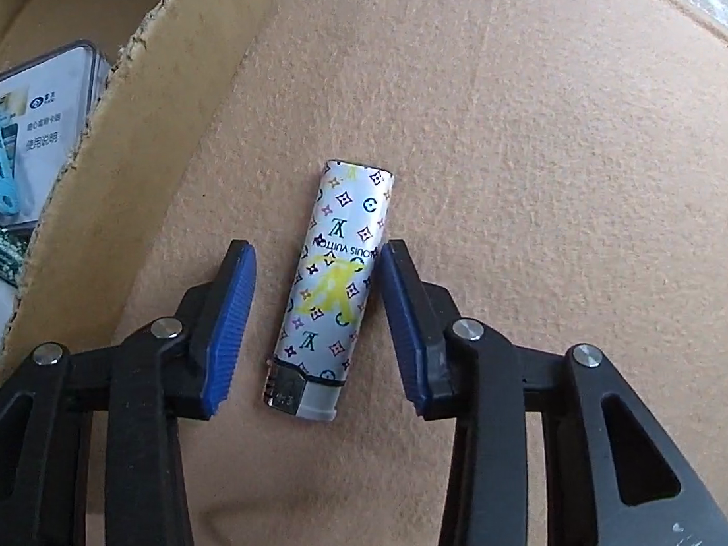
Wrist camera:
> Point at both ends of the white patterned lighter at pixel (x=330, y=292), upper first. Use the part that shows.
(x=362, y=164) and (x=295, y=417)
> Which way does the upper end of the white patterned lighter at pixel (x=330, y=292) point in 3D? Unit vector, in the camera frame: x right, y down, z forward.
[0.23, -0.97, 0.03]
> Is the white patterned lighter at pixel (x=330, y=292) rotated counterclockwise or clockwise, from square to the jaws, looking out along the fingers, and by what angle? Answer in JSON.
{"direction": "clockwise", "degrees": 17}
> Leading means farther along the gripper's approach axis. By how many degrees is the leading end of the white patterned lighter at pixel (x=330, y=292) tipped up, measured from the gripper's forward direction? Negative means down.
57
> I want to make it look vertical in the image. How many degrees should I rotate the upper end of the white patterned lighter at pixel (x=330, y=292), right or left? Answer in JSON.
{"turn": "left", "degrees": 15}
